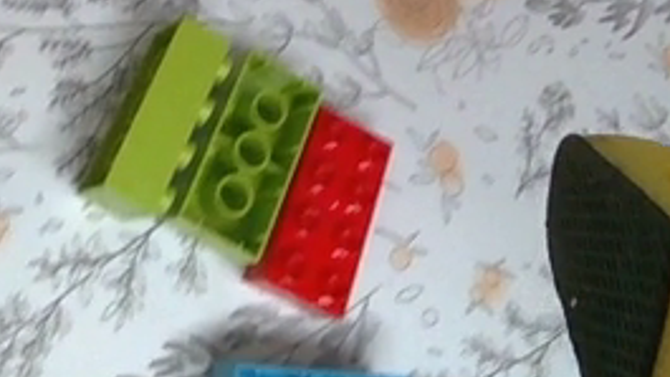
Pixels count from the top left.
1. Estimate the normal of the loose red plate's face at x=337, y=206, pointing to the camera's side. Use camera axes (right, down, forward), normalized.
[0.46, -0.07, -0.89]
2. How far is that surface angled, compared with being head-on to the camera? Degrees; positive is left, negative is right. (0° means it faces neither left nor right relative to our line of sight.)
-27
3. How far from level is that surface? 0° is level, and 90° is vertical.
1°
